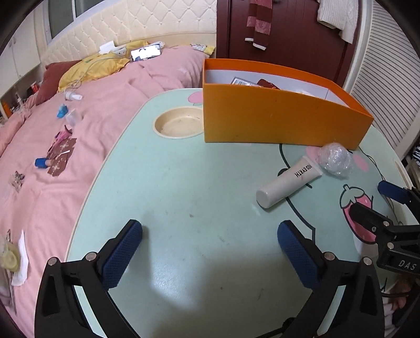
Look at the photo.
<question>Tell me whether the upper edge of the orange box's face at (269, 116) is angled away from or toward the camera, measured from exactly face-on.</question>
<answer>toward</answer>
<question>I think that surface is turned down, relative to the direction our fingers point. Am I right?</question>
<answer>yes</answer>
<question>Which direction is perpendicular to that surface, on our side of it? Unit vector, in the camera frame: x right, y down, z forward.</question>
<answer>[0.01, 0.79, -0.61]</answer>
